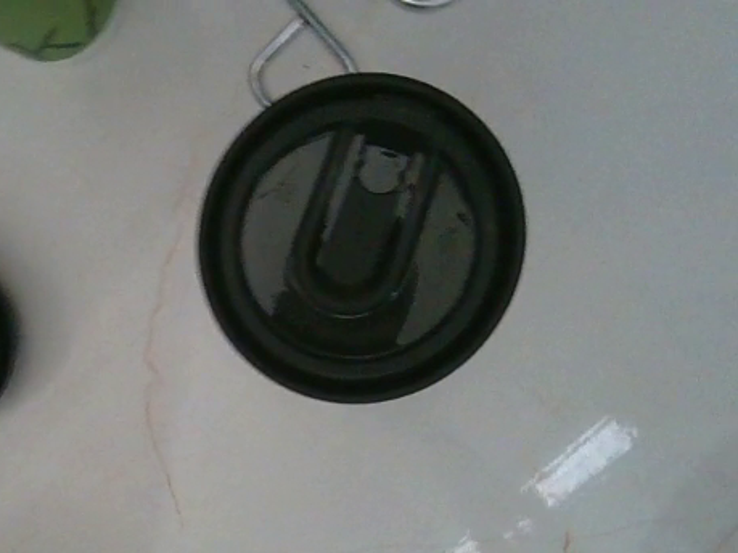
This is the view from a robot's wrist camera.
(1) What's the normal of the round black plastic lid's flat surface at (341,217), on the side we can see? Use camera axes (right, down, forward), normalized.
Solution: [0.04, 0.13, -0.99]
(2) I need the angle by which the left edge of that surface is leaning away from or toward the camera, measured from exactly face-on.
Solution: 0°
